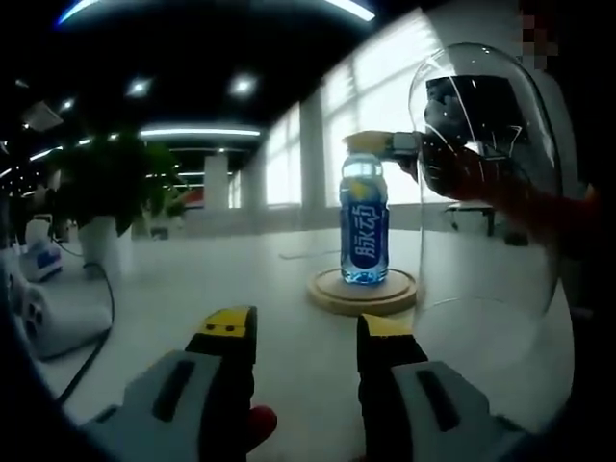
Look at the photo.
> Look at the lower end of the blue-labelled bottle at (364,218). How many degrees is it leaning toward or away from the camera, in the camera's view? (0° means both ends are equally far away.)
Away by 4 deg.
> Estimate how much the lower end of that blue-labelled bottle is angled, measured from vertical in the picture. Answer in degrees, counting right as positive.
1
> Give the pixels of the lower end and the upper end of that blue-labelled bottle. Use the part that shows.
(362,284) and (361,153)
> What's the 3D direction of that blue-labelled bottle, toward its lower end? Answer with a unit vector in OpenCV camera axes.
[0.03, 0.99, 0.12]
